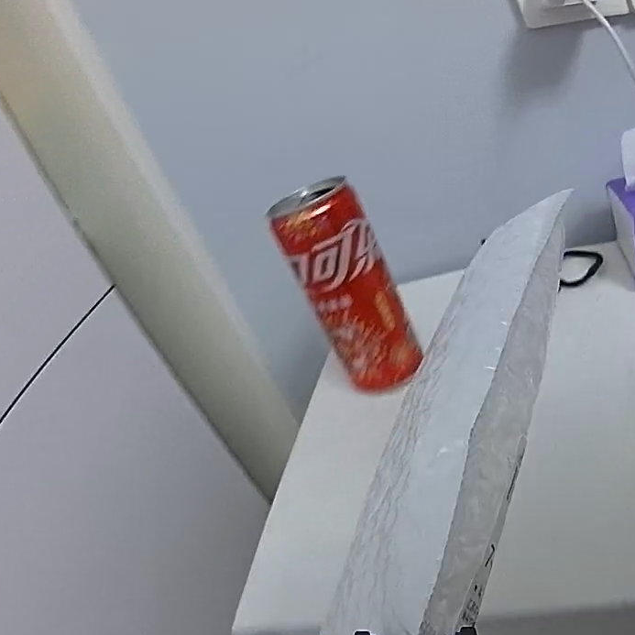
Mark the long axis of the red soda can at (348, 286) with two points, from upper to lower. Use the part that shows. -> (302, 188) and (393, 386)
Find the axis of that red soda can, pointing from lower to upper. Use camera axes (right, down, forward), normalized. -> (-0.42, -0.84, -0.35)
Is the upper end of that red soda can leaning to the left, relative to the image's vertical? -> yes
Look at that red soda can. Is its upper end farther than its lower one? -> no
